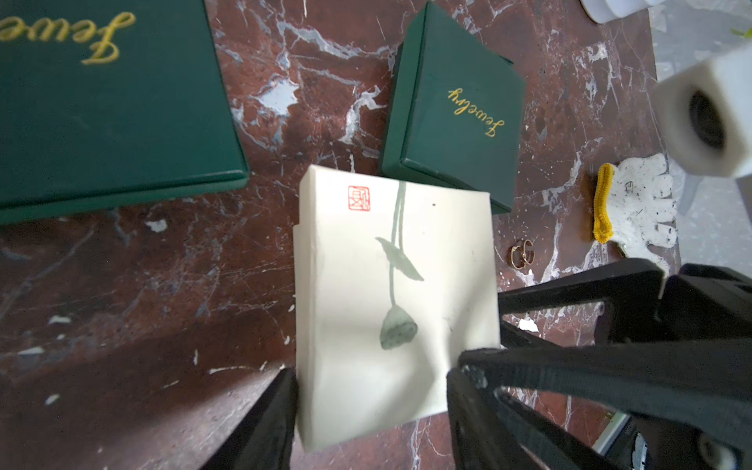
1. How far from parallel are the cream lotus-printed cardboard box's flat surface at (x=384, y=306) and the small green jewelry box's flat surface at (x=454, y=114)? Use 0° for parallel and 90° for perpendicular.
8°.
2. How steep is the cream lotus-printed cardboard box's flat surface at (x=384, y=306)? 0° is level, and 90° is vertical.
7°.
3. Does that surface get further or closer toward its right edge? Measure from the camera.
Further.
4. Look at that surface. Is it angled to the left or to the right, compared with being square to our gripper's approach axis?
To the right.
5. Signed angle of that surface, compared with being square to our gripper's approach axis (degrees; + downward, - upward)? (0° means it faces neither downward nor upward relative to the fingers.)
-36
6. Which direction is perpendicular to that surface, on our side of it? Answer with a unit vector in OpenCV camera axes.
(0.43, -0.15, -0.89)
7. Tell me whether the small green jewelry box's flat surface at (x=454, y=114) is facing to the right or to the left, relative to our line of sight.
To the right.
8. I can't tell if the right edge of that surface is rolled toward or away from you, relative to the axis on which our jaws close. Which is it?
Away from me.
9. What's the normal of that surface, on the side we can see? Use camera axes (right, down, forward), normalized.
(0.47, -0.02, -0.88)
